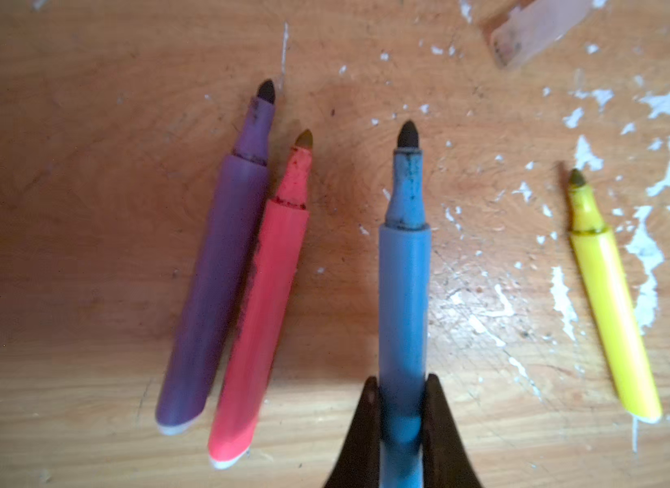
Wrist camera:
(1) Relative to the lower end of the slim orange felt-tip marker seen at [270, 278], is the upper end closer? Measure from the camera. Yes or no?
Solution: yes
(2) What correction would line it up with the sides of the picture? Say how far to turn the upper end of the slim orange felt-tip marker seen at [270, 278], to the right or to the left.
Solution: turn it left by 14 degrees
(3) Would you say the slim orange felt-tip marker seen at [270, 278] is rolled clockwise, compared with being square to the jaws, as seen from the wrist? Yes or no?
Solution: yes
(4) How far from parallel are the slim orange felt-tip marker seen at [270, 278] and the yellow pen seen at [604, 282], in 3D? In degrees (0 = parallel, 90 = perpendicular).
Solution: 41 degrees
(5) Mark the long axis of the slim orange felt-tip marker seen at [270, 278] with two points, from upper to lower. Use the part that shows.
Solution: [308, 129] and [222, 468]
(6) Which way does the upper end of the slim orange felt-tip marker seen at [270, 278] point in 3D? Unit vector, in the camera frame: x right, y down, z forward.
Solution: (0.26, -0.95, -0.18)
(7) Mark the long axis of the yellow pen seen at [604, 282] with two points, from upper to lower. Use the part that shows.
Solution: [572, 169] and [644, 422]
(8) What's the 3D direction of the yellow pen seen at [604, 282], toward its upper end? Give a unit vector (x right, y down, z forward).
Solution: (-0.44, -0.89, -0.12)
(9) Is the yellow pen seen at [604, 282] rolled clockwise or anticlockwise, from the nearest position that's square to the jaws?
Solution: anticlockwise
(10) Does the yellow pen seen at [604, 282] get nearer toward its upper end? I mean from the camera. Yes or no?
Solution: yes
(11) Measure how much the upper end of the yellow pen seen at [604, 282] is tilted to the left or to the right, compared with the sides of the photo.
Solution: left by 16 degrees
